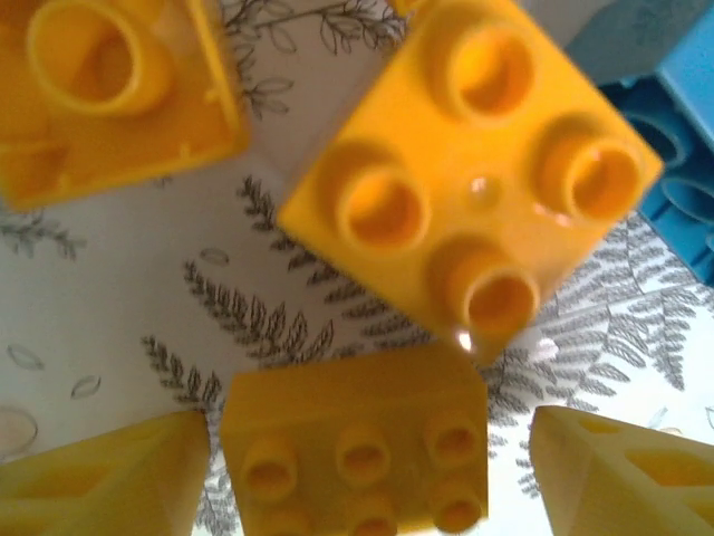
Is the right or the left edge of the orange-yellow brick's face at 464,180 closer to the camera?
left
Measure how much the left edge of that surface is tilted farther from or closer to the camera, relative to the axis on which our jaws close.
closer by 5 deg
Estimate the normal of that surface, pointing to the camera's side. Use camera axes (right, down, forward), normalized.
(0.08, 0.33, -0.94)
